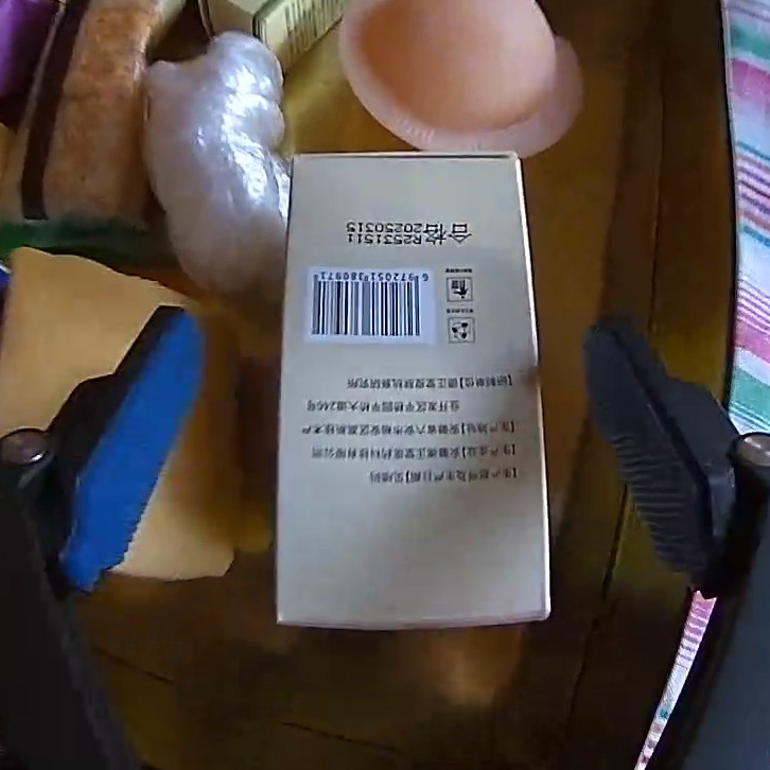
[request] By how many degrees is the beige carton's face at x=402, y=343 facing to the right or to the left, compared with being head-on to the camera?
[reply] To the right by 1 degree
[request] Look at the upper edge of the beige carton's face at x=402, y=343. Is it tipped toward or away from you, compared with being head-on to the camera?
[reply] Away from me
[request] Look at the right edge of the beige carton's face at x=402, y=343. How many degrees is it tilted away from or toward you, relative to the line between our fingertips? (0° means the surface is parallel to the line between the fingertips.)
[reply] 0 degrees
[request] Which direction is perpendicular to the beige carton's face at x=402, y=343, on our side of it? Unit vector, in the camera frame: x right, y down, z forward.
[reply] (0.00, -0.20, -0.98)
